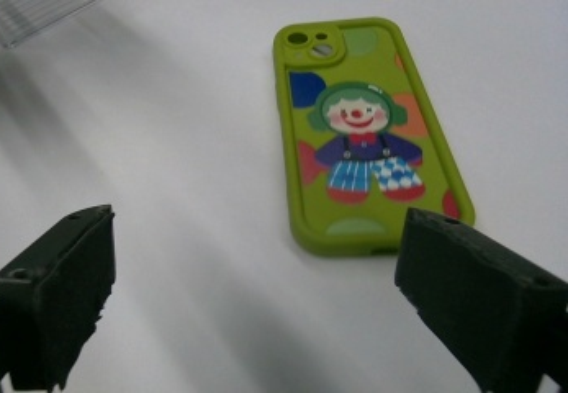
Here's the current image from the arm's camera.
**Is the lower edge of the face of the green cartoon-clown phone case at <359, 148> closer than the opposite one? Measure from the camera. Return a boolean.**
True

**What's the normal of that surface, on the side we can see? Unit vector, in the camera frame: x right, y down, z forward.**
[0.03, -0.49, -0.87]

